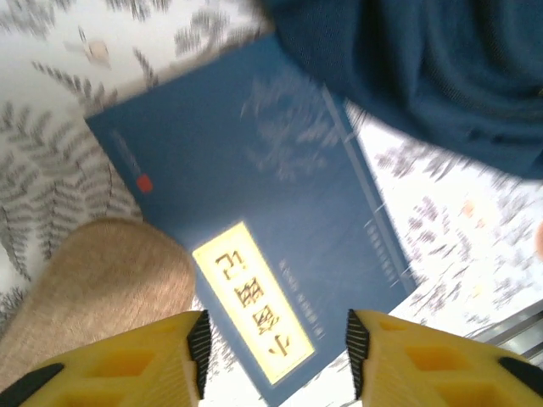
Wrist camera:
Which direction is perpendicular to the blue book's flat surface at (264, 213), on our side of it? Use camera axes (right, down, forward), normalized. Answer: x=0.36, y=0.08, z=-0.93
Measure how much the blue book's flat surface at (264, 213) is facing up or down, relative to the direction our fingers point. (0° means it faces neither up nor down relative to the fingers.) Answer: 21 deg up.
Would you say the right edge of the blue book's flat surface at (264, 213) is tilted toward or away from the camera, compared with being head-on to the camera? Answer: Away.
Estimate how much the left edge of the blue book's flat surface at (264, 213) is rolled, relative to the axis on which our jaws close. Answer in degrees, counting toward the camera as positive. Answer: 22
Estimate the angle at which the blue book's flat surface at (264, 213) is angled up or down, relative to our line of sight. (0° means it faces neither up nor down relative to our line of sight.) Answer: 6 deg down.
